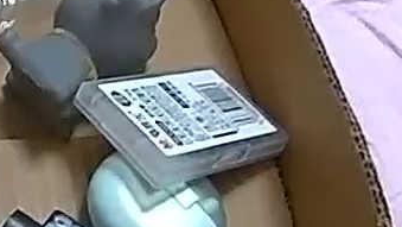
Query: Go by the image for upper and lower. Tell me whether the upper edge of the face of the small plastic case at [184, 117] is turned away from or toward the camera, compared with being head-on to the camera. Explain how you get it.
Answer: Normal (right, down, forward): [0.41, -0.79, -0.46]
Result: away from the camera
